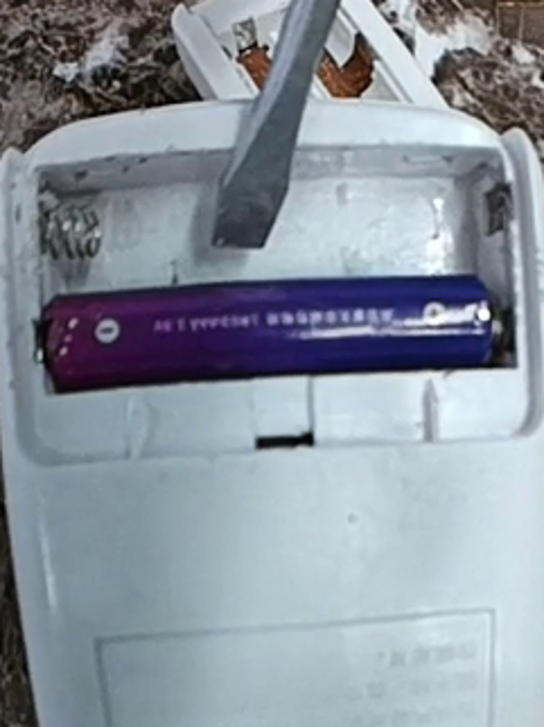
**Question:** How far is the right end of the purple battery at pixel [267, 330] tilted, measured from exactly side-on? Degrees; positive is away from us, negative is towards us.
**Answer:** 4

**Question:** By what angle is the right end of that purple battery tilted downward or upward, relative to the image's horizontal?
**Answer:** 4 degrees upward

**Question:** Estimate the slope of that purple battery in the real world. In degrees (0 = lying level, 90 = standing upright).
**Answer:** 8 degrees

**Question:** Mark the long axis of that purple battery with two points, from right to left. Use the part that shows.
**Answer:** [493, 322] and [41, 350]

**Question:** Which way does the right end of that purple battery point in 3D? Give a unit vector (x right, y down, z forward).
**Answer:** x=1.00, y=-0.06, z=0.06

